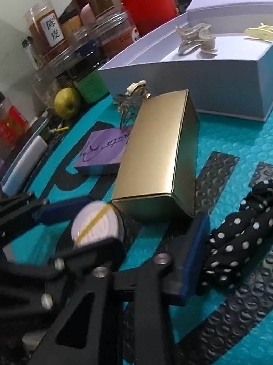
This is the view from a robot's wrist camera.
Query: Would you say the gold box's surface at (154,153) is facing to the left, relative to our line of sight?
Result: Yes.
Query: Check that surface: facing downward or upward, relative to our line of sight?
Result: Upward.
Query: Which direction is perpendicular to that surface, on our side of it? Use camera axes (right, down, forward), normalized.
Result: [-0.52, -0.52, -0.68]
